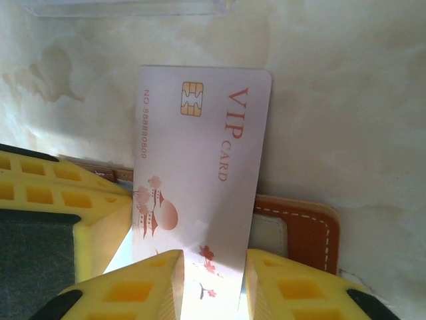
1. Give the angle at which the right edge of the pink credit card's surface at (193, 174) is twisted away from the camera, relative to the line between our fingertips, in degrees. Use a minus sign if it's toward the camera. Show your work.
Normal (right, down, forward): x=-0.47, y=0.13, z=-0.87
Line between the fingertips: x=1.00, y=0.00, z=0.00
Result: -28
